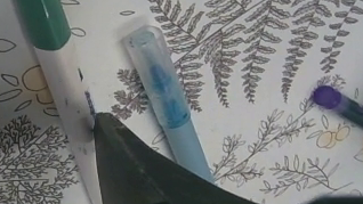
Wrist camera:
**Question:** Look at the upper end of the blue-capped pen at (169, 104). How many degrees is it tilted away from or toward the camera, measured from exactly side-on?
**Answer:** 40° toward the camera

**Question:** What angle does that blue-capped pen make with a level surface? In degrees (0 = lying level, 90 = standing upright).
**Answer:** 1°

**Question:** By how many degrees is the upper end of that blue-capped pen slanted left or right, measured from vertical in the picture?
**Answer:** 22° left

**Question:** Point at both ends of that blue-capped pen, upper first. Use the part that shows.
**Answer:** (138, 28) and (201, 185)

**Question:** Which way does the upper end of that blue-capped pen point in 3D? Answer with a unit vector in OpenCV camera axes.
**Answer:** x=-0.26, y=-0.73, z=-0.63

